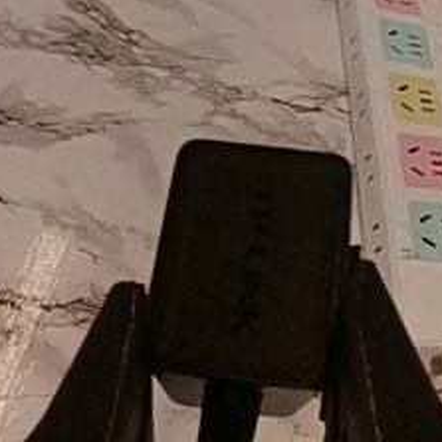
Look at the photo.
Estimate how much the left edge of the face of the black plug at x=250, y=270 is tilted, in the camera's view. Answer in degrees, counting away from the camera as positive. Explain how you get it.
Normal (right, down, forward): (-0.06, -0.34, -0.94)
Result: 1
